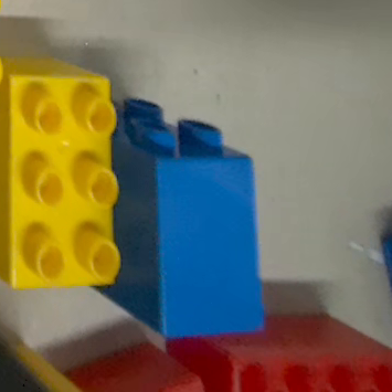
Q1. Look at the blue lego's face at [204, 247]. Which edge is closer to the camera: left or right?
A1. The left edge.

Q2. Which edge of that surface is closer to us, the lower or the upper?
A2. The upper edge.

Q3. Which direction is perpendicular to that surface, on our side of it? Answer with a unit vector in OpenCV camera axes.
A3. [0.74, 0.26, -0.62]

